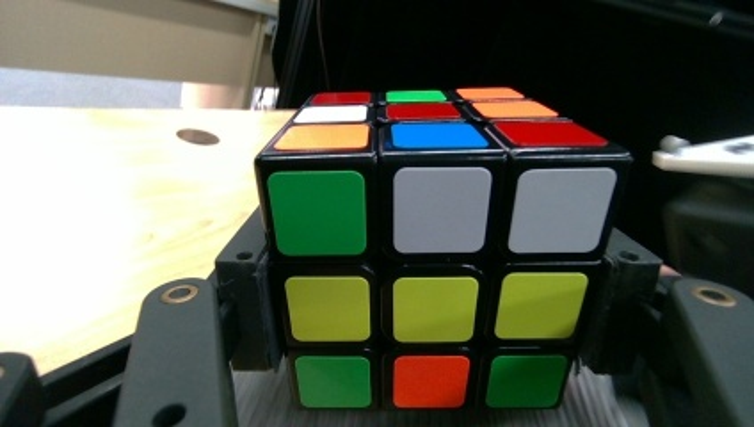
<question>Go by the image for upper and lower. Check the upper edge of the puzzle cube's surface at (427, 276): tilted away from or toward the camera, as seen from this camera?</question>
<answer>Toward.</answer>
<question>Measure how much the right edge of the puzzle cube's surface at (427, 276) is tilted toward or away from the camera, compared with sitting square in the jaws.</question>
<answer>Toward by 1°.</answer>
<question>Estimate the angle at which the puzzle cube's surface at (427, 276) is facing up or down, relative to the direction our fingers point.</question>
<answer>Down by 6°.</answer>
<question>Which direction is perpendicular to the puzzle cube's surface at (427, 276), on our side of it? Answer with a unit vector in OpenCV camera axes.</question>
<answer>[-0.02, 0.41, -0.91]</answer>
